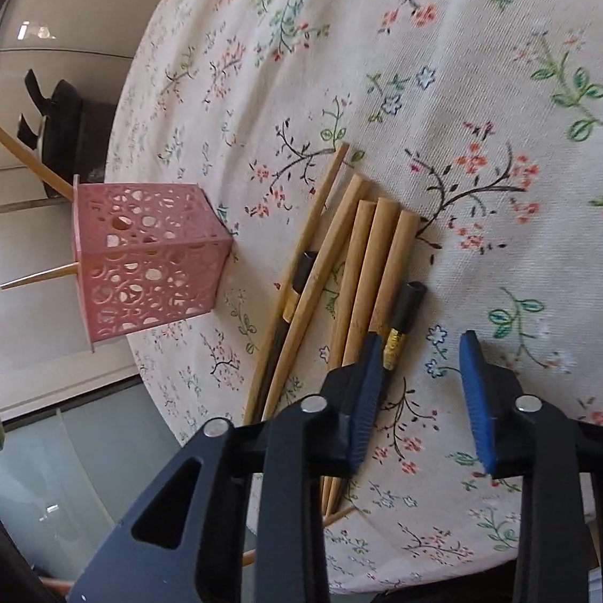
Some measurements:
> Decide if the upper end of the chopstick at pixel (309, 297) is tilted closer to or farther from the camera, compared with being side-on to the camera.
closer to the camera
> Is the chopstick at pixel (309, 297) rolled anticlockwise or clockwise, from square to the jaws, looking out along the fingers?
clockwise
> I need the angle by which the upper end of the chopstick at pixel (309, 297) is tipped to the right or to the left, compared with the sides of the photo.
to the right by 22 deg
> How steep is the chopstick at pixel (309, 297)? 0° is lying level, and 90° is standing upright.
1 deg
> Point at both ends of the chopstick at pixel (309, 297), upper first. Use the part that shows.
(363, 177) and (266, 420)
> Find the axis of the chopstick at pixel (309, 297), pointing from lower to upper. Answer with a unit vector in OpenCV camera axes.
[0.31, -0.77, -0.55]
